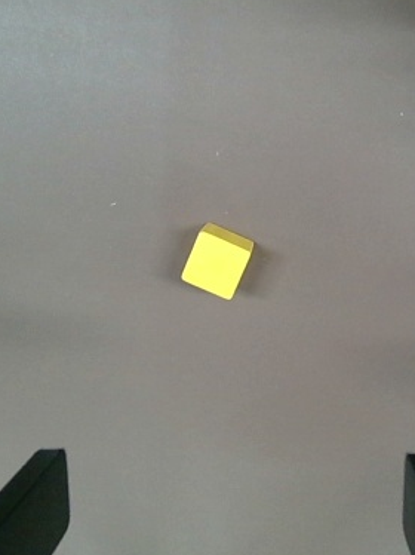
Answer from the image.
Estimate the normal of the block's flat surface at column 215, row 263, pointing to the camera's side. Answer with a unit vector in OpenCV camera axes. [-0.11, 0.22, -0.97]
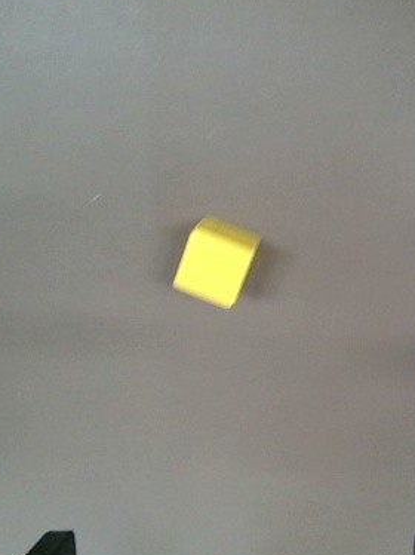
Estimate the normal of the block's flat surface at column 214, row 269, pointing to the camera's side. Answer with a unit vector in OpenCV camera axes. [-0.15, 0.27, -0.95]
